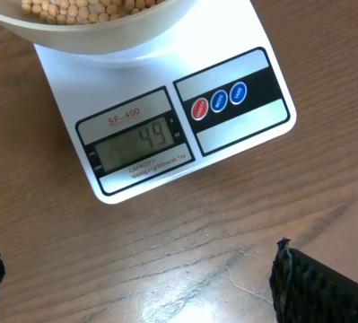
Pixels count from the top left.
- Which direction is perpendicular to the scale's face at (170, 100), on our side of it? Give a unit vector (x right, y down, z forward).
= x=0.14, y=0.02, z=-0.99
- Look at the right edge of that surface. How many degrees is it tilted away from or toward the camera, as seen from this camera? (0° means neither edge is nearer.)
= 7° away
